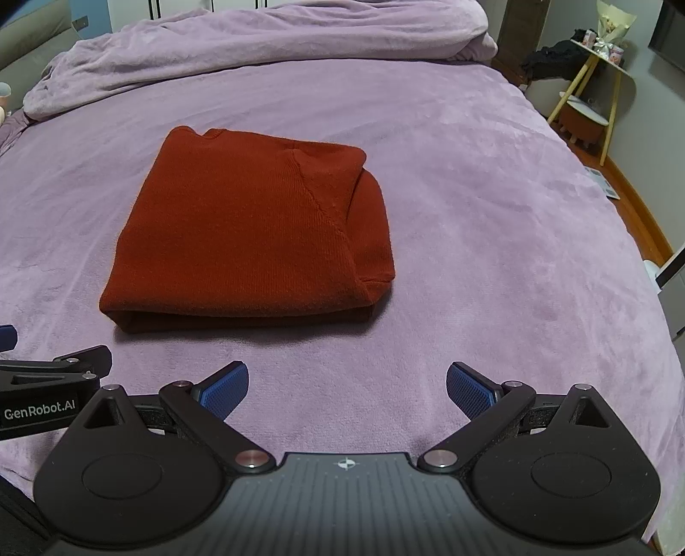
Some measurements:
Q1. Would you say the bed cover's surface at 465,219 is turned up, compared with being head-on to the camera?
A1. Yes.

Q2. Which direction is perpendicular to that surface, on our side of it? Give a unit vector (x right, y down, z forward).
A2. x=0.02, y=-0.59, z=-0.81

